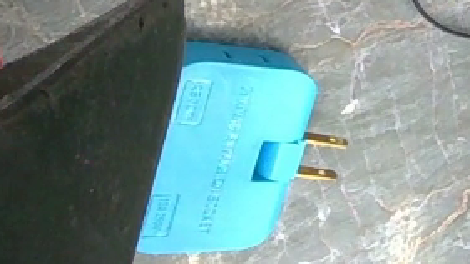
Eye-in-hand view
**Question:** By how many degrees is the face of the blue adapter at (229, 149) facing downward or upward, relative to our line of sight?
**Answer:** 31° down

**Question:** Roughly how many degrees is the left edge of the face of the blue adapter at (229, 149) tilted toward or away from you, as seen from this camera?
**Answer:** 22° toward

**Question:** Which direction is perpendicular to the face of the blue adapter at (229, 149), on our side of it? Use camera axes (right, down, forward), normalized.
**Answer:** (0.33, 0.48, -0.81)

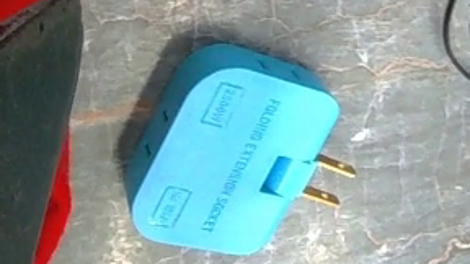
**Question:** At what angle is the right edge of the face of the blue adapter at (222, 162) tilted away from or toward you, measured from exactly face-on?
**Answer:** 20° away

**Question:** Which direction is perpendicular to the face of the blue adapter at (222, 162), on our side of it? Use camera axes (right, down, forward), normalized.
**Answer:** (0.29, 0.56, -0.78)

